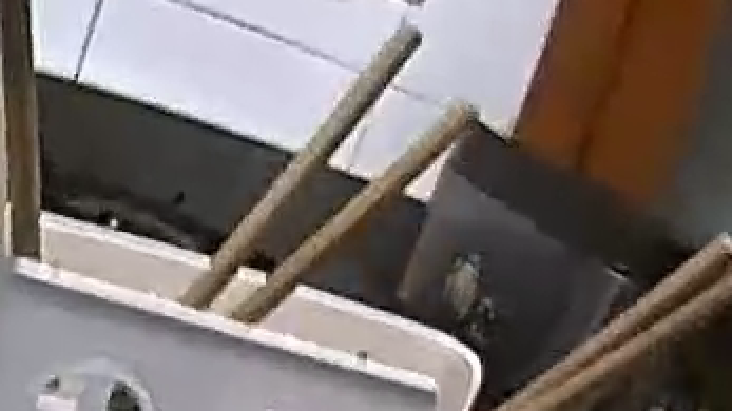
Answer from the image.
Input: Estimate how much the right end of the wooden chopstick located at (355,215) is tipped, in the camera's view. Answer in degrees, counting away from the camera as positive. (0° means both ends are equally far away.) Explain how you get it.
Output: Ends: right (473,109); left (234,321)
Axis, left to right (right, down, forward): x=0.75, y=-0.66, z=0.06
Result: 3
